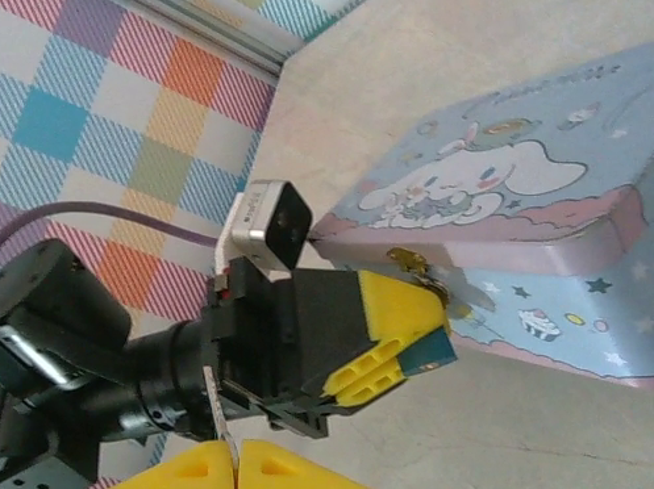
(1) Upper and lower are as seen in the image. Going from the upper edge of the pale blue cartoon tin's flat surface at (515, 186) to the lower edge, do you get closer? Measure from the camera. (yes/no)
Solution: yes
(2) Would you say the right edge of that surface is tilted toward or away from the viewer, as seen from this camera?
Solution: toward
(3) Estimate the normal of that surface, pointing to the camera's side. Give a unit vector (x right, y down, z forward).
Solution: x=-0.56, y=-0.73, z=-0.39
